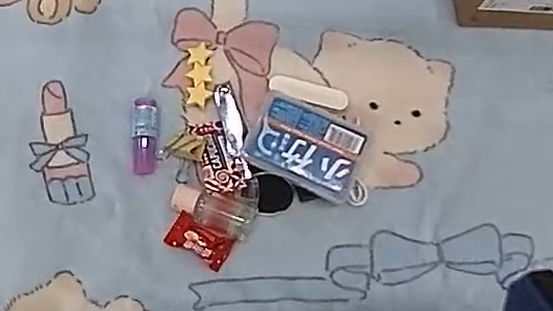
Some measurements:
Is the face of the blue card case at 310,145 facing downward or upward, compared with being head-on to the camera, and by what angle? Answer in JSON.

{"direction": "up", "degrees": 14}

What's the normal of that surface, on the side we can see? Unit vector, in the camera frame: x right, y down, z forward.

[-0.04, -0.23, -0.97]

